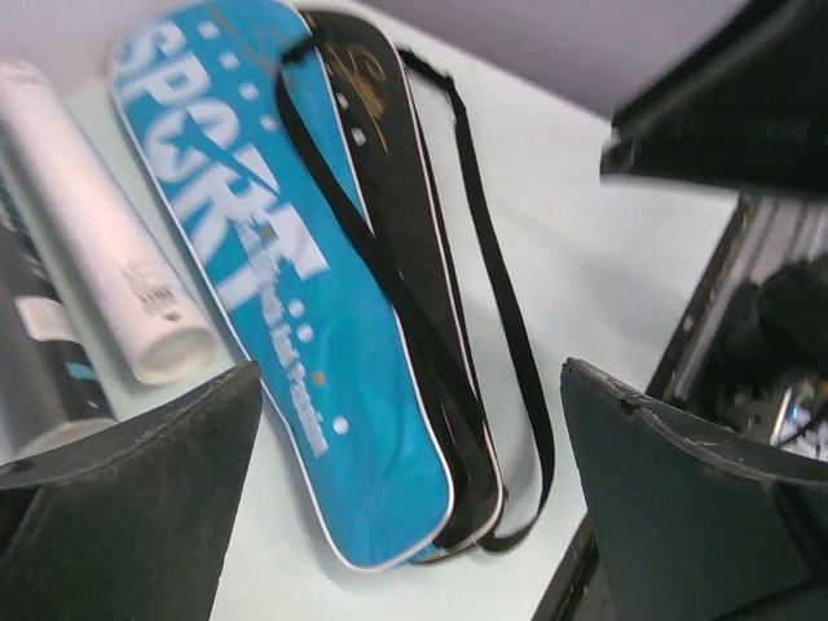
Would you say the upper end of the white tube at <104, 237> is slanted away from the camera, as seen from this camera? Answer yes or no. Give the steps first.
Ends: upper <0, 61>; lower <184, 376>
Axis, lower to upper (right, down, forward): [-0.61, -0.69, 0.40]
Result: Yes

